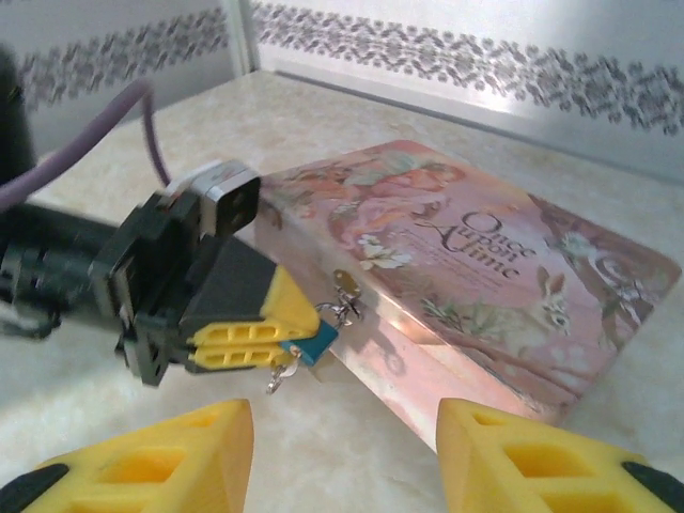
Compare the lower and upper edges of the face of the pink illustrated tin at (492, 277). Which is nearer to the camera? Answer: the lower edge
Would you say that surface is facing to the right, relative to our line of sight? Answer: yes
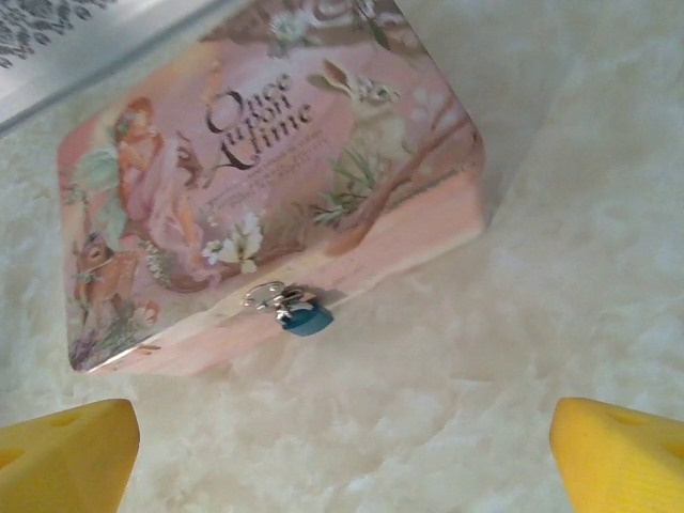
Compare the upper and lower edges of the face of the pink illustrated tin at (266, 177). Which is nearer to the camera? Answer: the lower edge
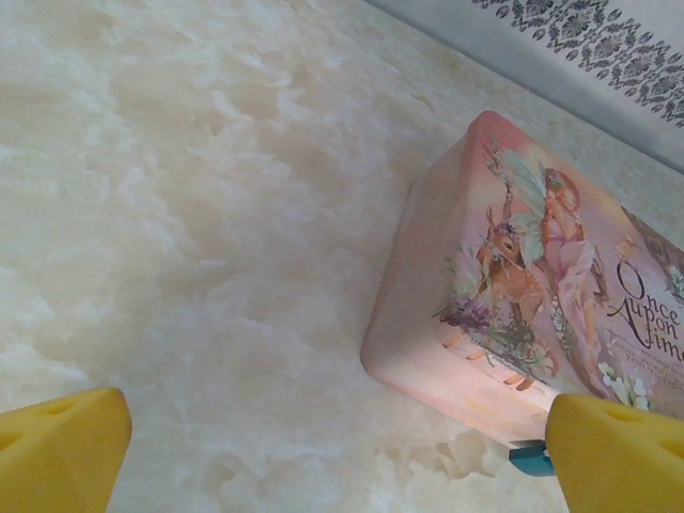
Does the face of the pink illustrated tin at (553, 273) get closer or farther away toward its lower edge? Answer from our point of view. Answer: closer
